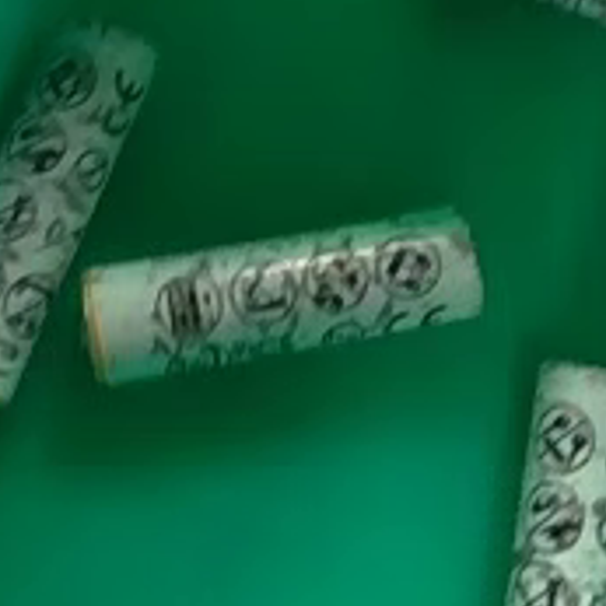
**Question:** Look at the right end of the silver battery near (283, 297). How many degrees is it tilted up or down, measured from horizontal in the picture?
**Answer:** Up by 11°

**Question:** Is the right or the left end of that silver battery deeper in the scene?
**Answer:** Right

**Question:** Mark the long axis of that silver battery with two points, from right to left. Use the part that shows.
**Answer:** (477, 260) and (88, 333)

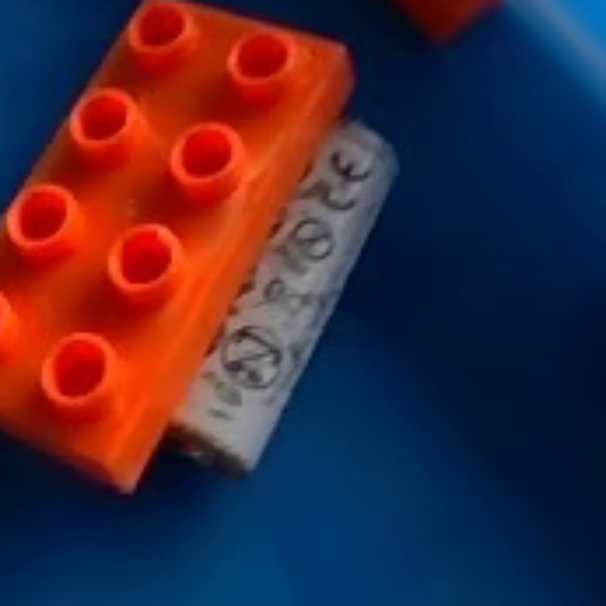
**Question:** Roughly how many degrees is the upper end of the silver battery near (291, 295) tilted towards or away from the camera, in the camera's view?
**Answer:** Away by 23°

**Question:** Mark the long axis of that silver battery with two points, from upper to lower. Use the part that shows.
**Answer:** (372, 131) and (207, 462)

